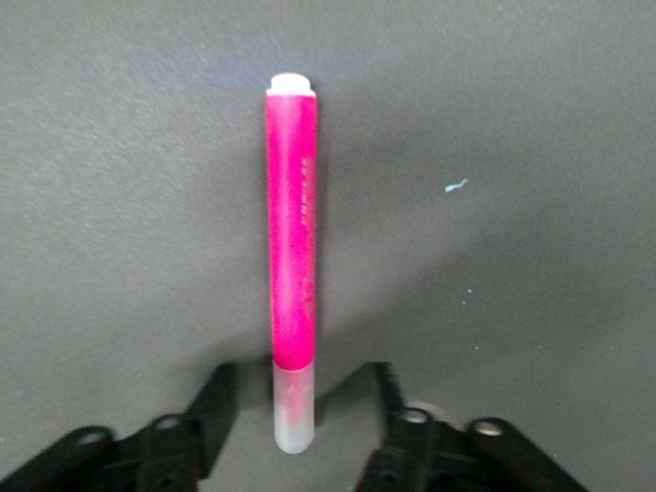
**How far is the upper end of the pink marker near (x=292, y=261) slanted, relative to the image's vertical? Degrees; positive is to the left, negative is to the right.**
1

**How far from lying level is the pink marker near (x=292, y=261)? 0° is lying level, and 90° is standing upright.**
1 degree.

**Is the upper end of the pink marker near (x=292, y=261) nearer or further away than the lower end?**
Nearer.

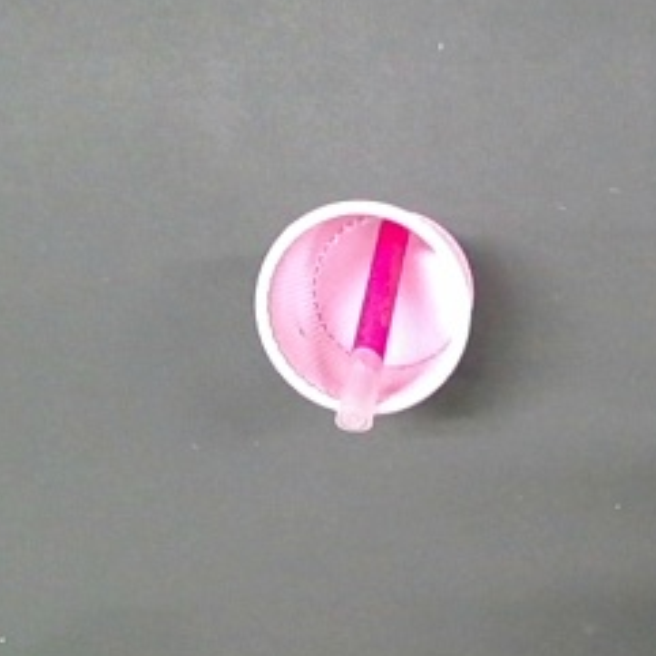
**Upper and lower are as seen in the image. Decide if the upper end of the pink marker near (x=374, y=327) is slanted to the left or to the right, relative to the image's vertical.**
To the right.

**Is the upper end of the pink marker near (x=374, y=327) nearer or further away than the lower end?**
Further away.

